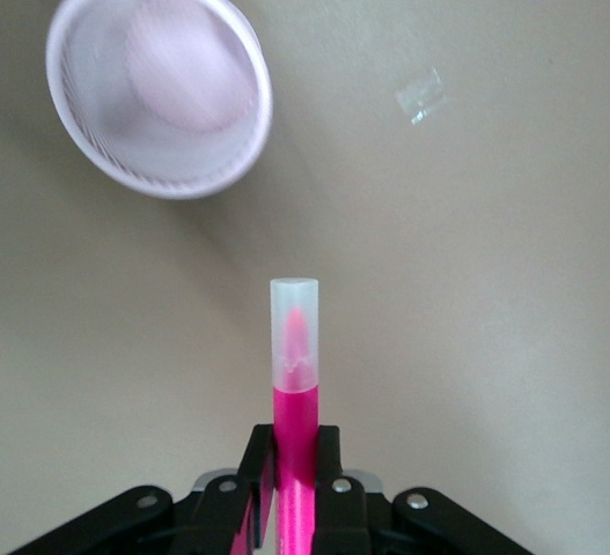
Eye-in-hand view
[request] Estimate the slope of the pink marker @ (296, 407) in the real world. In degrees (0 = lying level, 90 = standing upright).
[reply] 32°
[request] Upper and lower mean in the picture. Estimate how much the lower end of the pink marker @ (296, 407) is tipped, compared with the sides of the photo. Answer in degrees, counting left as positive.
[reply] -1
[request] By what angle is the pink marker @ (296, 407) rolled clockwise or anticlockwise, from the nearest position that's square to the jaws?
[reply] 0°
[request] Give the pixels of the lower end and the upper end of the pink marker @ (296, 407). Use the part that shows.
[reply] (299, 554) and (295, 279)
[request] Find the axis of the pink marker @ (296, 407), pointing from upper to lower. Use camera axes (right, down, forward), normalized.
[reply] (0.01, 1.00, 0.01)
